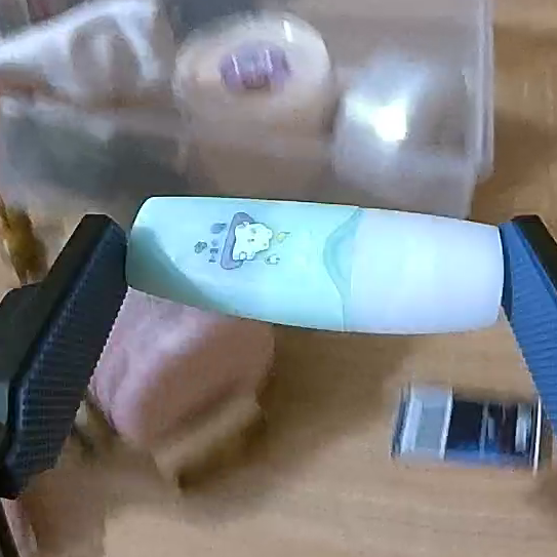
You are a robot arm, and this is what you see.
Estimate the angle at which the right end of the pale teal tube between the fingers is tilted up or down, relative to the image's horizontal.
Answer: 6° down
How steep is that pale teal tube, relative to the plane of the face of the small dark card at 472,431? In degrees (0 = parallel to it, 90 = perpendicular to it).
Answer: 3°
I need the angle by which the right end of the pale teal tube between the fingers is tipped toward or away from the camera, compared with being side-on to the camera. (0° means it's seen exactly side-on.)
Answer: 5° toward
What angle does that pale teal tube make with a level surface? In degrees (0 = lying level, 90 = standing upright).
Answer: 3°
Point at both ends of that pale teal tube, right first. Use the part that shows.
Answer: 509,283 and 127,242
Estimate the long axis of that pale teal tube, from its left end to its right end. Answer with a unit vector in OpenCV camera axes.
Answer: [0.98, 0.12, -0.13]
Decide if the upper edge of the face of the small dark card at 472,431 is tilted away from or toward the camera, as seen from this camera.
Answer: away
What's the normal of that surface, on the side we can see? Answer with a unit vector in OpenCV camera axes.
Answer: [-0.10, -0.57, -0.82]
